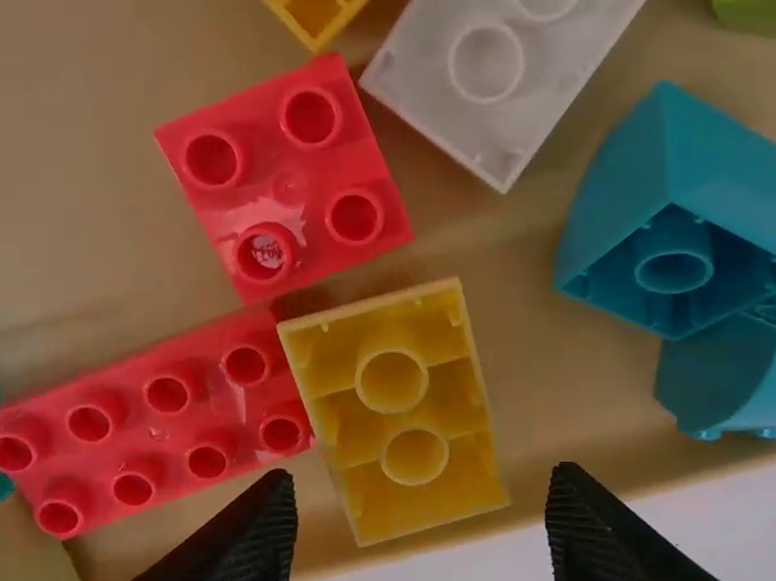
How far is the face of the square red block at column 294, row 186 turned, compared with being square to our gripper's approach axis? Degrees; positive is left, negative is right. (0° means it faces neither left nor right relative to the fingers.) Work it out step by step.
Normal (right, down, forward): x=0.03, y=0.24, z=-0.97
Fingers: x=0.06, y=-0.40, z=0.91
Result: -6

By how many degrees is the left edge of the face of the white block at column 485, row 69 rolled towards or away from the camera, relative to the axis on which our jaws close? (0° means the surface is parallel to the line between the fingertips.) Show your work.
Normal (right, down, forward): x=0.05, y=0.26, z=-0.97
Line between the fingertips: x=1.00, y=-0.01, z=-0.07
Result: 6 deg towards.

